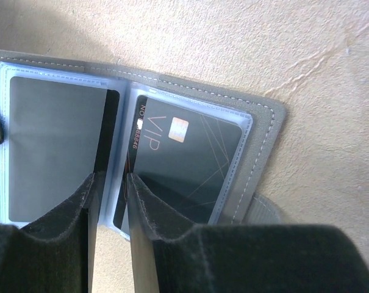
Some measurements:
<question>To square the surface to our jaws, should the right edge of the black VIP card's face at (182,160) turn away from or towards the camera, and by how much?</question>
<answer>turn it away from the camera by 30°</answer>
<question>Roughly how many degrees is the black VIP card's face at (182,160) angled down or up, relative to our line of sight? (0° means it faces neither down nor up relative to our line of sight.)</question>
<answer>down by 15°</answer>
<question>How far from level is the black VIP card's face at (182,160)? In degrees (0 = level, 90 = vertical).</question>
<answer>4°</answer>
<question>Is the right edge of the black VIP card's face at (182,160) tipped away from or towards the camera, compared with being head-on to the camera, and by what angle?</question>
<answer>towards by 16°</answer>
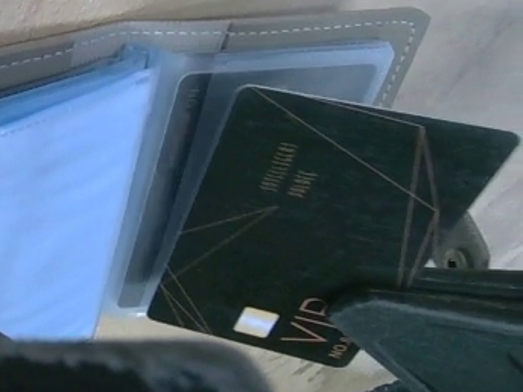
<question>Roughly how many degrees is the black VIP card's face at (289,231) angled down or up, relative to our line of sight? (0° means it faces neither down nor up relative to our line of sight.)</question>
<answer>down by 29°</answer>
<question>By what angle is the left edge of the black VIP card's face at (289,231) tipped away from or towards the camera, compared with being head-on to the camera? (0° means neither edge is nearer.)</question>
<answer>towards by 7°</answer>
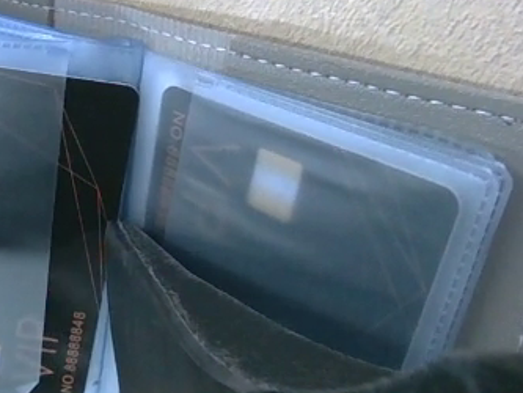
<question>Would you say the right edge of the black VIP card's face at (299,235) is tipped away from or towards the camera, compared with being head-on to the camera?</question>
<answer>towards</answer>
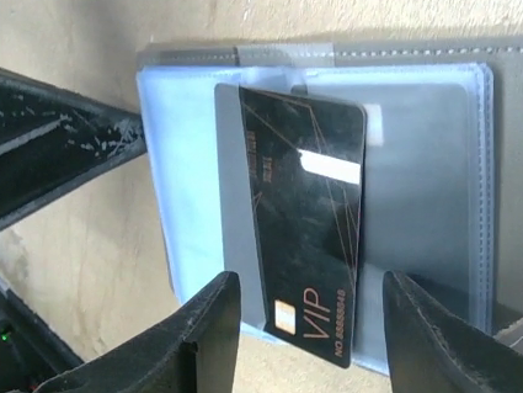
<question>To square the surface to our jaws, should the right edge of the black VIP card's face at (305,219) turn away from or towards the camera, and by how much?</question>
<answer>turn it away from the camera by 36°</answer>
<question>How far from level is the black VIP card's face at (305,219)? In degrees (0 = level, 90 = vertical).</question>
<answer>4°</answer>
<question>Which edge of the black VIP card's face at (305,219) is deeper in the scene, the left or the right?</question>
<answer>left</answer>
